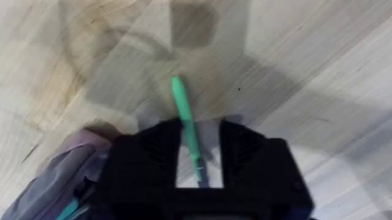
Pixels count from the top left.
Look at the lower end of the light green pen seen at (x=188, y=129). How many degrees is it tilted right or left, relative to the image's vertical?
14° right

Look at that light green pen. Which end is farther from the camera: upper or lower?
Lower

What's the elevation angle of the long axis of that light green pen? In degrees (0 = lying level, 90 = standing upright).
1°

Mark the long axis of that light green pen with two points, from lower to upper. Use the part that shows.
(x=202, y=184) and (x=176, y=76)

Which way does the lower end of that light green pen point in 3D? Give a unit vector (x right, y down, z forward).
[0.19, 0.87, 0.46]

